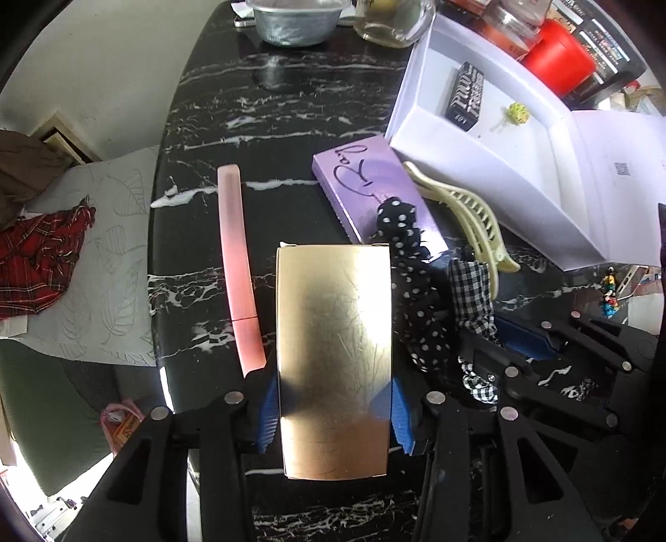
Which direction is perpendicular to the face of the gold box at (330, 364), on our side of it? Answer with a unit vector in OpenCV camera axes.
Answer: [0.07, -0.16, -0.98]
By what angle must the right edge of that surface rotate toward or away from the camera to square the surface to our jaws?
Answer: turn it 3° toward the camera
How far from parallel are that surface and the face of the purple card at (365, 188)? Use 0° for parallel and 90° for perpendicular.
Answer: 4°
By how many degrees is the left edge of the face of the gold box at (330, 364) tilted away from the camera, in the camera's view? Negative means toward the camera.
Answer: -4
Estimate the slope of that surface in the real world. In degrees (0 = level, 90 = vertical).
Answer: 4°
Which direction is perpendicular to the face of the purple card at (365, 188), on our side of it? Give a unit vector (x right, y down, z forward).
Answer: [0.13, -0.12, -0.98]
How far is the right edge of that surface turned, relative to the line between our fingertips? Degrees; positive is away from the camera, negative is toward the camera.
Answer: 6
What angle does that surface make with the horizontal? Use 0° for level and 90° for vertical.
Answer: 2°
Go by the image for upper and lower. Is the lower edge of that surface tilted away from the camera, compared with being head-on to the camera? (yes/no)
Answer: no
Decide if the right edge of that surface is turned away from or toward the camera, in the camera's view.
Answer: away
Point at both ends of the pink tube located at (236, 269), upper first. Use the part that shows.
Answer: (228, 164) and (255, 373)
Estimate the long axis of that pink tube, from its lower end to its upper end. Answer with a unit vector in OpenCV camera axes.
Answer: [-0.19, -0.97, 0.13]
